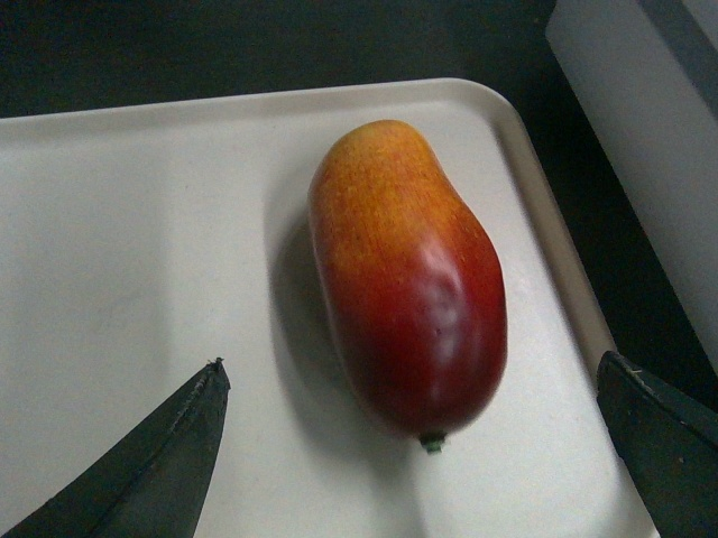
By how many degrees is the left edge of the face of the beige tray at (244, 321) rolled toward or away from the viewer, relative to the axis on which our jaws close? 3 degrees toward
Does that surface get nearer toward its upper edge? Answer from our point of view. no
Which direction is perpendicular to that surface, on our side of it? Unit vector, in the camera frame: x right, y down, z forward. x=0.01, y=-0.42, z=-0.91
